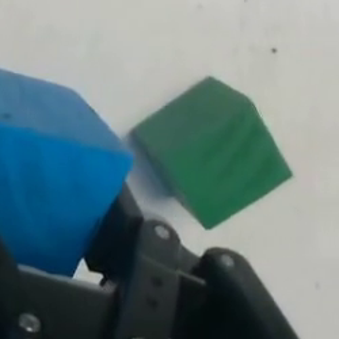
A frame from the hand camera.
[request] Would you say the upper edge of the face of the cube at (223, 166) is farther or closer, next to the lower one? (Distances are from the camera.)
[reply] Closer
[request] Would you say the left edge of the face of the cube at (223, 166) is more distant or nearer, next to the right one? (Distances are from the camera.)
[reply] Nearer
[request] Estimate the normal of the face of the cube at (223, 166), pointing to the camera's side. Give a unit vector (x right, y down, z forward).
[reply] [0.33, 0.33, -0.88]
